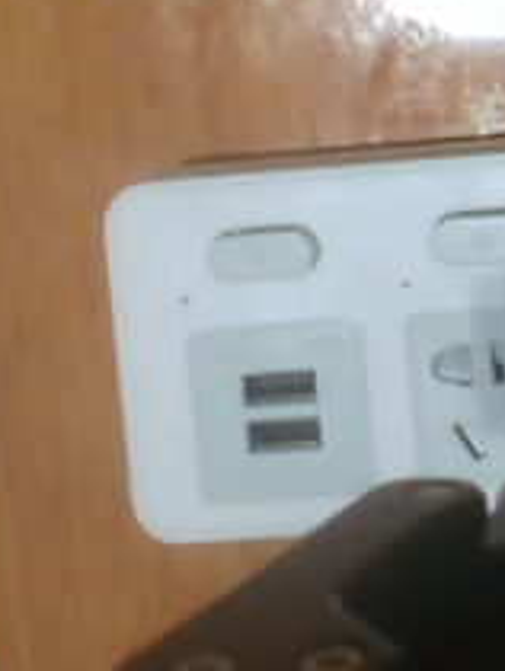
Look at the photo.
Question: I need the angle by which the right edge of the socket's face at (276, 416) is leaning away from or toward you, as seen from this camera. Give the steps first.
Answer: Normal (right, down, forward): (-0.27, 0.24, -0.93)
Result: Toward by 15 degrees.

